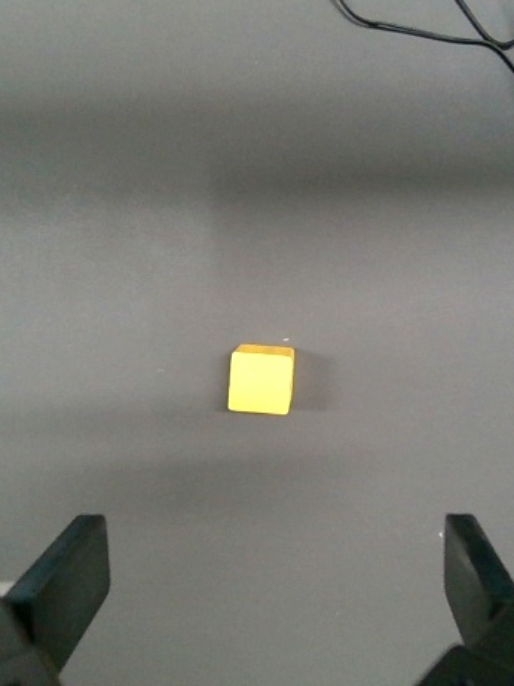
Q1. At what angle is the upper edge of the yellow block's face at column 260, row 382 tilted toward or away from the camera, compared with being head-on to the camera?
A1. toward by 11°

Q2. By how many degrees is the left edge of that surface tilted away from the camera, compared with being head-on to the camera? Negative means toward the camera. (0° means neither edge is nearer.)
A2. 5

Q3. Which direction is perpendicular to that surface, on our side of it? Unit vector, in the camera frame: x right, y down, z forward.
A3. [-0.09, 0.13, -0.99]

